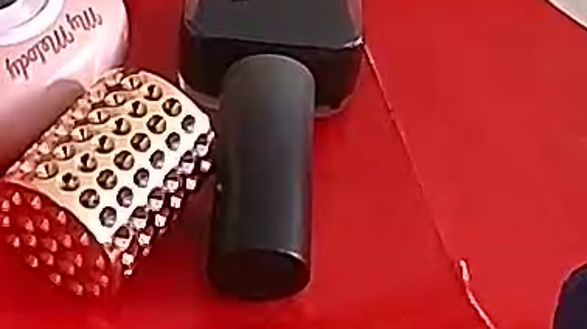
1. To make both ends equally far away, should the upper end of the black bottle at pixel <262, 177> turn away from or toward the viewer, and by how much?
turn it toward the viewer by 33°
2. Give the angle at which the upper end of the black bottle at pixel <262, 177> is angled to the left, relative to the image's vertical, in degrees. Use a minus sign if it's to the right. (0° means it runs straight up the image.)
-4
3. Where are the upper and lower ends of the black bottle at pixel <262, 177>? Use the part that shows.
<270, 54> and <253, 300>
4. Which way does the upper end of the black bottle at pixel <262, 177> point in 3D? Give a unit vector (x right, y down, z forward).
[0.03, -0.83, 0.55]
